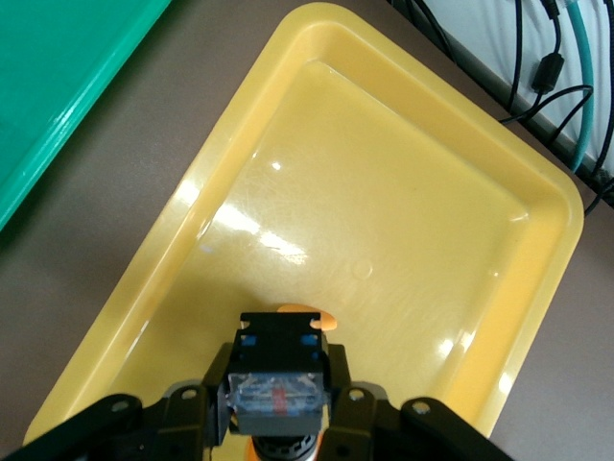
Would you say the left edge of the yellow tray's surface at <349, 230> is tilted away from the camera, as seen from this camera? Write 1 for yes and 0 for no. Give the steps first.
Normal (right, down, forward): x=0.25, y=-0.01, z=-0.97
Result: 0

